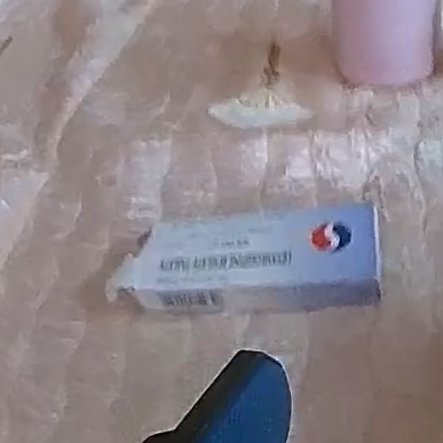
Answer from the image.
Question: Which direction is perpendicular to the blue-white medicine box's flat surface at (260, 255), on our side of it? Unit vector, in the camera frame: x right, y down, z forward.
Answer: (-0.24, -0.70, -0.68)

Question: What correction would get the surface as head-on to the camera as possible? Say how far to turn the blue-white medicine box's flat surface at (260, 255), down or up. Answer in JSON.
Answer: {"turn": "down", "degrees": 43}

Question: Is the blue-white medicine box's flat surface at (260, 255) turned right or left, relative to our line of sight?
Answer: Left.

